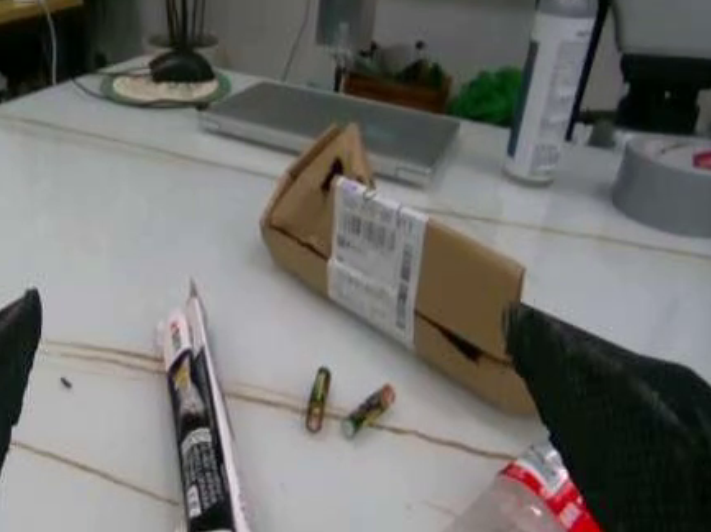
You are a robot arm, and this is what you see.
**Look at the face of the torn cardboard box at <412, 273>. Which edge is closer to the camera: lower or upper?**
upper

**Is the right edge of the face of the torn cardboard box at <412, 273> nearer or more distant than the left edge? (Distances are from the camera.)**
nearer

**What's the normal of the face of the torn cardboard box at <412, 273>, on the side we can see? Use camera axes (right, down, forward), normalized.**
[-0.63, 0.22, -0.74]

